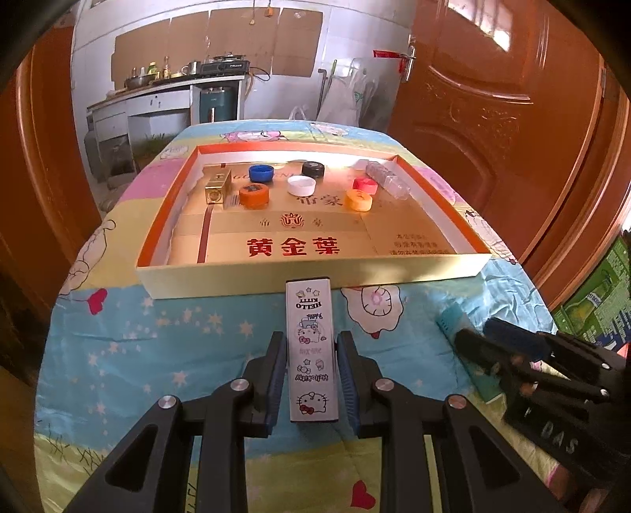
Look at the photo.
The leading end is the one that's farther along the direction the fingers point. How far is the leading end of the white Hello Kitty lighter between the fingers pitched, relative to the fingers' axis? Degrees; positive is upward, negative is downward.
51

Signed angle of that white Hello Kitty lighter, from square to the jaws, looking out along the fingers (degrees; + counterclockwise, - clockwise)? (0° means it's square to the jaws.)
5

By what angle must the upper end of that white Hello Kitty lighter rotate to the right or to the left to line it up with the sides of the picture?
Turn it 4 deg to the right

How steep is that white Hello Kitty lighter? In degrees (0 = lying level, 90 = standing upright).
16 deg

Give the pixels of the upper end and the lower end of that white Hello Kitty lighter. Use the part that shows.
(306, 279) and (315, 422)

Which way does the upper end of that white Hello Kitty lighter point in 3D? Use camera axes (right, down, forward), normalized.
[-0.07, -0.88, 0.47]

